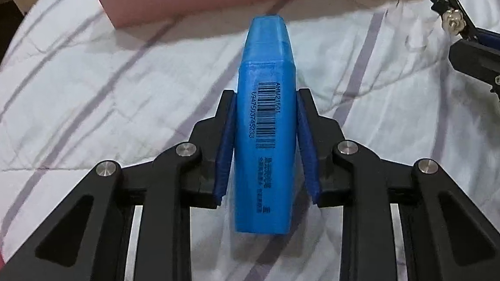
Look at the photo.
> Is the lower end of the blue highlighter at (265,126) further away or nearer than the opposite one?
nearer
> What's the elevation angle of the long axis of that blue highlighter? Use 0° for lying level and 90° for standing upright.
12 deg
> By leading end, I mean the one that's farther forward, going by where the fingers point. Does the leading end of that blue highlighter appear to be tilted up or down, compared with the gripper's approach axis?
up
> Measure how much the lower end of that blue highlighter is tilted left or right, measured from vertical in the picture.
left by 2 deg
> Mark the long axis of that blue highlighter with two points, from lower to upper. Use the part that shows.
(262,236) and (268,15)
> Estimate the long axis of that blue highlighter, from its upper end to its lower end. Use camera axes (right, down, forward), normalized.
[-0.05, 0.99, -0.14]
